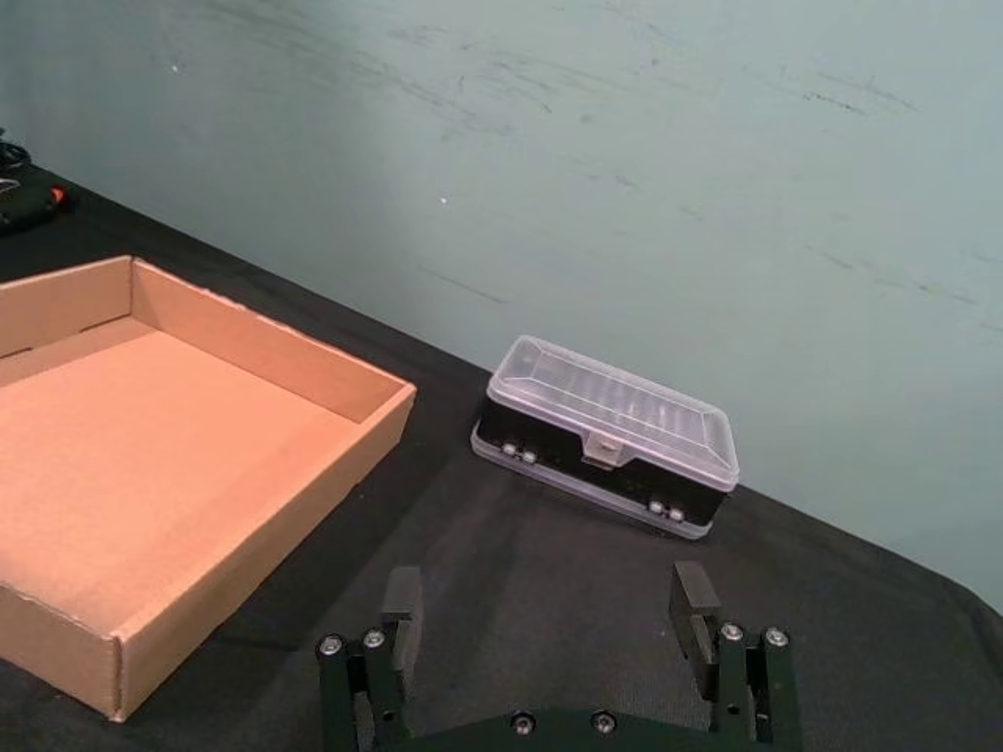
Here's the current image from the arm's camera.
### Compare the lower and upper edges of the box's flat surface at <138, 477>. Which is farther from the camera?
The upper edge

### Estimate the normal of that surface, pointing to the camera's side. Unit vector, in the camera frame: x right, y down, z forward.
x=0.31, y=-0.84, z=-0.45

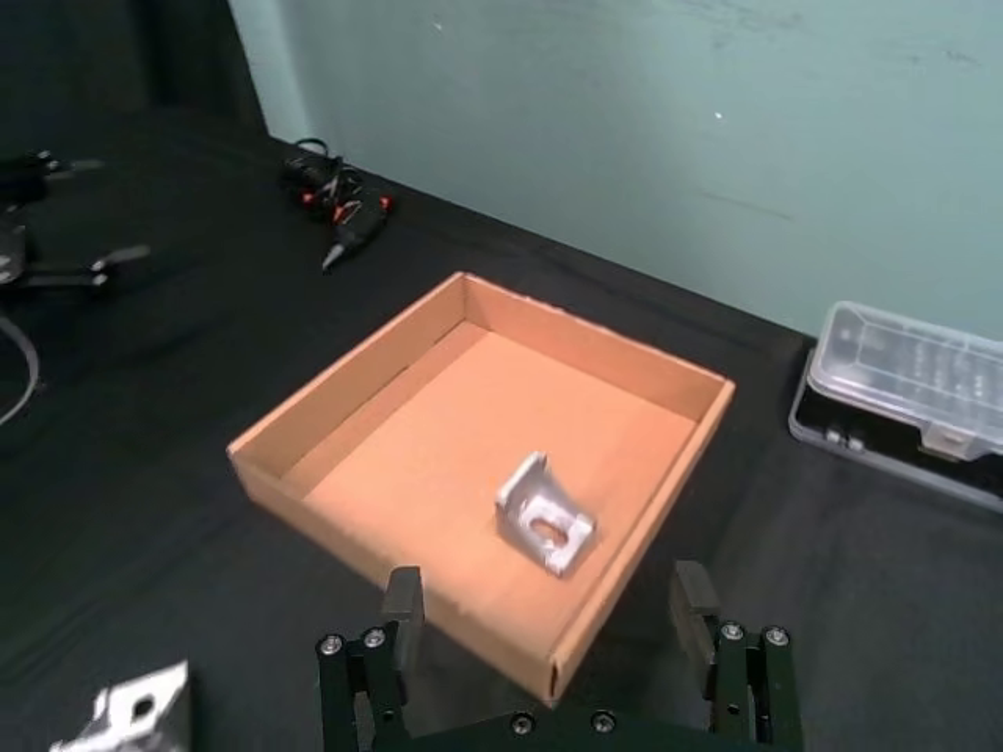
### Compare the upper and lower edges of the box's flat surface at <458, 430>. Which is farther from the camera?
The upper edge

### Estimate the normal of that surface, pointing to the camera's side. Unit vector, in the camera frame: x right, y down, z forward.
x=0.02, y=-0.73, z=-0.68

